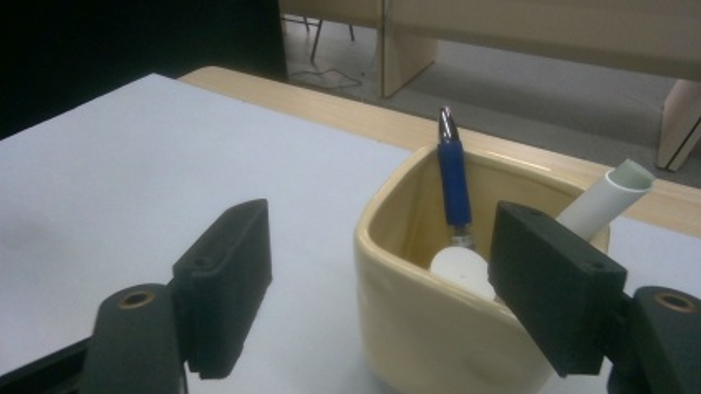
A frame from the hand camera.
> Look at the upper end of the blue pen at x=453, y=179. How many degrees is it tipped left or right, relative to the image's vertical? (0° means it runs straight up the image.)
left by 7 degrees
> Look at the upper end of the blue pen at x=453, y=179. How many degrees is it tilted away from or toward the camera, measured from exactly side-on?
toward by 6 degrees
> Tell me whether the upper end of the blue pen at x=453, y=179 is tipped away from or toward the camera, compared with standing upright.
away
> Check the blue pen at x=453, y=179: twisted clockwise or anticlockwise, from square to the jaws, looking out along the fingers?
anticlockwise
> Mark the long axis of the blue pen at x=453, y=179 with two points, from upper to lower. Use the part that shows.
x=444, y=107 and x=462, y=250
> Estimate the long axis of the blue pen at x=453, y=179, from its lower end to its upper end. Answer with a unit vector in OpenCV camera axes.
[-0.16, -0.98, -0.11]
